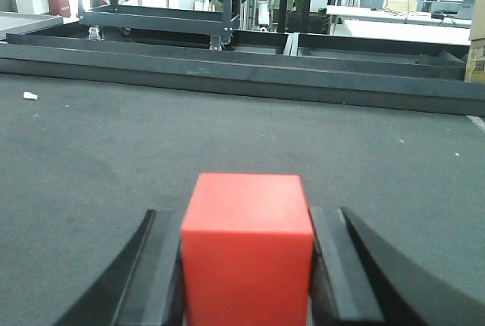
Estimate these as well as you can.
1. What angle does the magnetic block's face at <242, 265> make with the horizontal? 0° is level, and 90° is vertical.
85°
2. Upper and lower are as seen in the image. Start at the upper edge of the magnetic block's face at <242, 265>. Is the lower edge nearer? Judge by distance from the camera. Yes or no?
No
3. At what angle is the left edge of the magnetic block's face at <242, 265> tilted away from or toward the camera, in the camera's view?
1° away from the camera
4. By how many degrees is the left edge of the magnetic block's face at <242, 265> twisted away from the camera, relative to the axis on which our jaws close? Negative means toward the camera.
1
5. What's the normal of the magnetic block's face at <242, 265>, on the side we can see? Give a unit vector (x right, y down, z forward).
x=-0.02, y=0.41, z=-0.91
